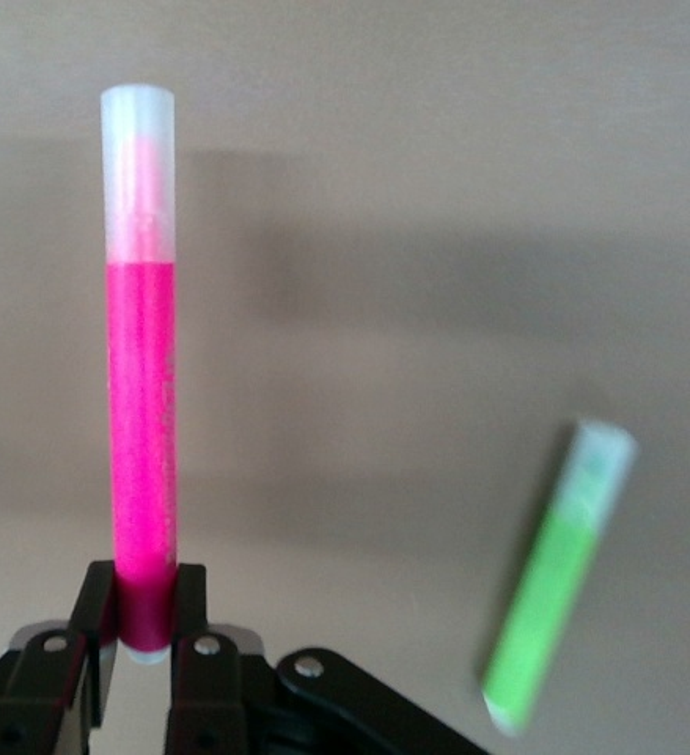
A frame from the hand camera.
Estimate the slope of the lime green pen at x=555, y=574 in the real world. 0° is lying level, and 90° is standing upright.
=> 0°.
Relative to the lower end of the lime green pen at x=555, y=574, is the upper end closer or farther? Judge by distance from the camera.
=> Closer.
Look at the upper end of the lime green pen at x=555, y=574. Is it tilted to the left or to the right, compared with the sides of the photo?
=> To the right.
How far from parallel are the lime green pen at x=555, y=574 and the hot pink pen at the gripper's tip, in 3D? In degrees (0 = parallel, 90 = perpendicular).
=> 13°.
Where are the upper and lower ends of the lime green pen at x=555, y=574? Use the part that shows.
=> x=611, y=425 and x=497, y=727
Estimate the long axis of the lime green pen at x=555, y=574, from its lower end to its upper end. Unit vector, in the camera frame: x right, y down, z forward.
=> [0.17, -0.93, -0.32]
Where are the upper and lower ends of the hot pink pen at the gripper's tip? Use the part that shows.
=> x=136, y=85 and x=149, y=661
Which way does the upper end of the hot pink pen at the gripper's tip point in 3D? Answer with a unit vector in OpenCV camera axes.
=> [0.03, -0.99, -0.16]
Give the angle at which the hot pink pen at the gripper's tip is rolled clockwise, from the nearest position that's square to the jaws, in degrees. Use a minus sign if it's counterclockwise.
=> 0
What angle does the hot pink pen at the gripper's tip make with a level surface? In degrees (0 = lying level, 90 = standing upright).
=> 11°.
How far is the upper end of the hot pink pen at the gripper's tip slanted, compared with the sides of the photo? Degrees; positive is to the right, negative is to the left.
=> -1
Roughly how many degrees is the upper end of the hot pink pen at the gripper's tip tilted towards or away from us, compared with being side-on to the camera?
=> 11° towards us.
